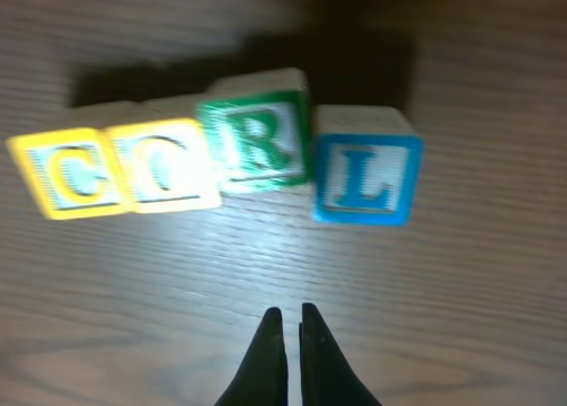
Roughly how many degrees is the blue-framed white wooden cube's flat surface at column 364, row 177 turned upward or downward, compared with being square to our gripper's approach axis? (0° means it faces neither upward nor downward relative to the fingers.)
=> downward by 4 degrees
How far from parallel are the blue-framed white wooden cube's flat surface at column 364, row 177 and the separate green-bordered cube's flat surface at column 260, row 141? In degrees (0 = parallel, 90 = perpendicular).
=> 1 degree
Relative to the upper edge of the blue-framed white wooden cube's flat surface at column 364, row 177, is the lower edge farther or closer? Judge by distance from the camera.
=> farther
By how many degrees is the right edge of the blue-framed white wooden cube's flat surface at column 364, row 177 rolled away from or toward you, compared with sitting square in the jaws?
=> toward me by 3 degrees
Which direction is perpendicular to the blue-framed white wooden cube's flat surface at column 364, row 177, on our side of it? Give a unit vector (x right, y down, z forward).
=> [-0.05, 0.47, -0.88]
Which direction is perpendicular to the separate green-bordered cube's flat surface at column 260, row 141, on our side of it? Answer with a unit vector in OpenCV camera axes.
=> [-0.03, 0.48, -0.88]
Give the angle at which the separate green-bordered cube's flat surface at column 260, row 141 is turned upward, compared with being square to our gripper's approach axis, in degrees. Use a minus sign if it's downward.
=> -4
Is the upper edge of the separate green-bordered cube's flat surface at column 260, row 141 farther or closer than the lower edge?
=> closer
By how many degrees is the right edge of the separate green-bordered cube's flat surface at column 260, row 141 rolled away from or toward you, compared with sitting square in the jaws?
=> toward me by 1 degree
